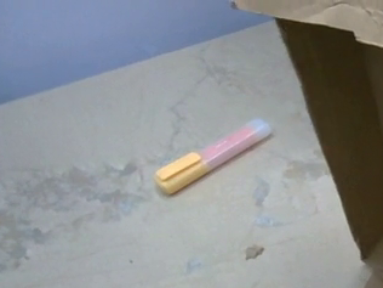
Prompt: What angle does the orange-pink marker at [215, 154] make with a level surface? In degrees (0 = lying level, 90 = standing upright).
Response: 3 degrees.

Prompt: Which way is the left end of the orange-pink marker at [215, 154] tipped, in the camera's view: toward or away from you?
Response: Toward me.

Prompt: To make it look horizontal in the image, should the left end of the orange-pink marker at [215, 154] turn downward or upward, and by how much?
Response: Turn it upward by 28 degrees.

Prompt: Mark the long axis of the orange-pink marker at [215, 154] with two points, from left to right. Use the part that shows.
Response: [158, 185] and [269, 126]

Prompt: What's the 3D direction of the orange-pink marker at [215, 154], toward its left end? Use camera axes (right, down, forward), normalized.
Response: [-0.83, 0.51, -0.23]

